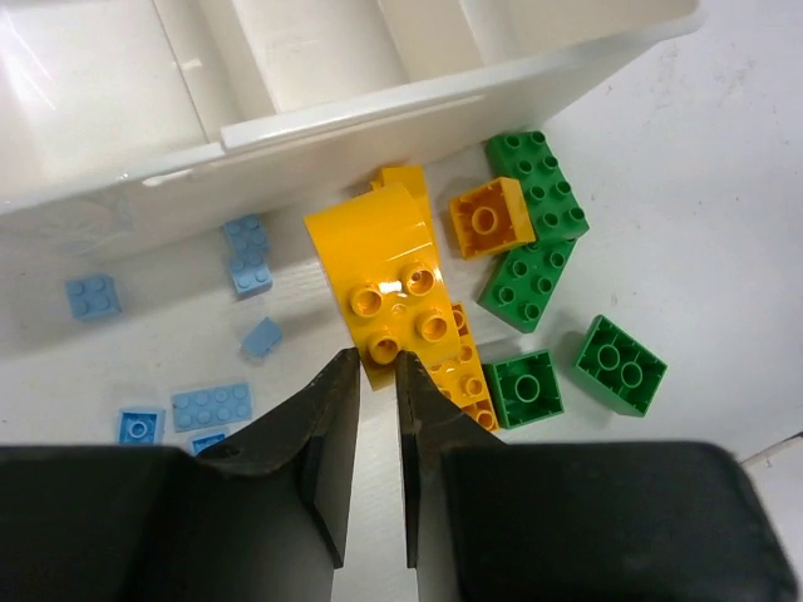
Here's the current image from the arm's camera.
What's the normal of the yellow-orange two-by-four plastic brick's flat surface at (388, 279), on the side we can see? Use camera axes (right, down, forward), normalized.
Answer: (0.16, 0.08, -0.98)
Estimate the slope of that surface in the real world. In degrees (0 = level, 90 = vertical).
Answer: 14°
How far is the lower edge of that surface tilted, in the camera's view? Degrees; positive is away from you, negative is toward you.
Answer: 2
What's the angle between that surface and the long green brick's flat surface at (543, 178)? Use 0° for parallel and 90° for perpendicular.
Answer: 24°
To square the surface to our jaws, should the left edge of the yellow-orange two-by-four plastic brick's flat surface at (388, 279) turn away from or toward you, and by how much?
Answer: Turn it 9° away from me
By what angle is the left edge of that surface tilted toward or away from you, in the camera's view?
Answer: 7° toward
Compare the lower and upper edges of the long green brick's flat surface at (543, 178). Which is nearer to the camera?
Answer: Lower
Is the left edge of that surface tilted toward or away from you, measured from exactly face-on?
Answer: Toward
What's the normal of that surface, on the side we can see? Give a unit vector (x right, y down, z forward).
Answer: (0.21, -0.33, -0.92)
